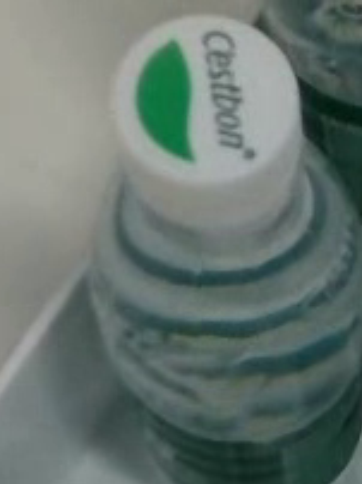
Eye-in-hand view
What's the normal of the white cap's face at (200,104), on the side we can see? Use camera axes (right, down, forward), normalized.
[-0.09, -0.42, -0.90]
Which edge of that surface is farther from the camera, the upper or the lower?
upper
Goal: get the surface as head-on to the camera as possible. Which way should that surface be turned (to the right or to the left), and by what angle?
turn it 5 degrees right
